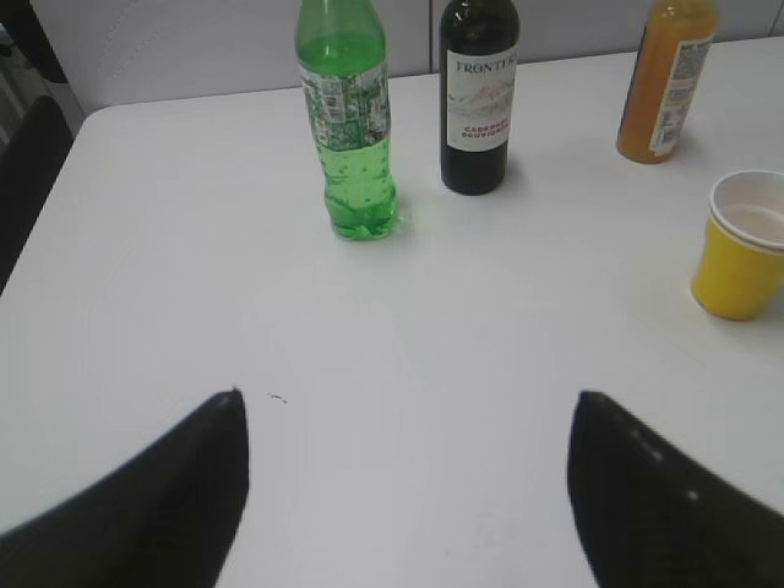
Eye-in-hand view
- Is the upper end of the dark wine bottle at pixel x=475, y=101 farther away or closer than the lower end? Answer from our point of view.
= closer
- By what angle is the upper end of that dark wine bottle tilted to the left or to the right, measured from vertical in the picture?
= to the right by 2 degrees
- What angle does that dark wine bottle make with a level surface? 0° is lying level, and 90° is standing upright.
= 85 degrees
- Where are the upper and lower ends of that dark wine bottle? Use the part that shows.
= x=478, y=0 and x=472, y=194
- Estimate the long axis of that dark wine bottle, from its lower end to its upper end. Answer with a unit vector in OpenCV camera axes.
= (-0.08, -0.60, -0.79)
